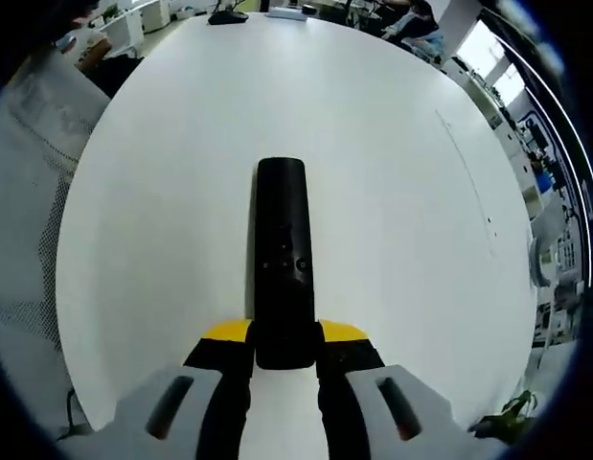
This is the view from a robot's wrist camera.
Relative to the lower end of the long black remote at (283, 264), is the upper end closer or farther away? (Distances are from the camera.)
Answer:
farther away
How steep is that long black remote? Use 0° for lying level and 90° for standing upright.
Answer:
3°
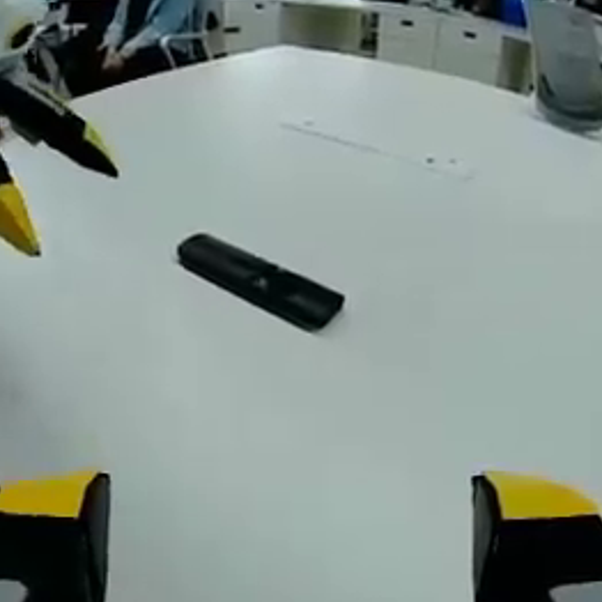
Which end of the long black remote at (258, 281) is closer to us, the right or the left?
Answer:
the right end
